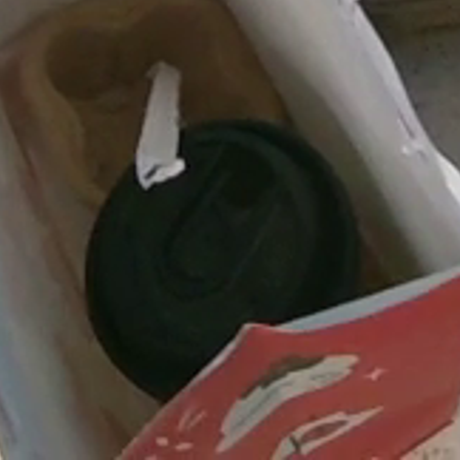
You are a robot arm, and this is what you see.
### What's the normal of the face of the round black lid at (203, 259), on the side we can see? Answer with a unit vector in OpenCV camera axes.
(-0.32, -0.31, -0.90)

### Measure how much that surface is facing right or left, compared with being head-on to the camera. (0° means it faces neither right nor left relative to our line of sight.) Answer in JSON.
{"direction": "left", "degrees": 21}

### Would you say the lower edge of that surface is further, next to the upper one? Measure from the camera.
No.

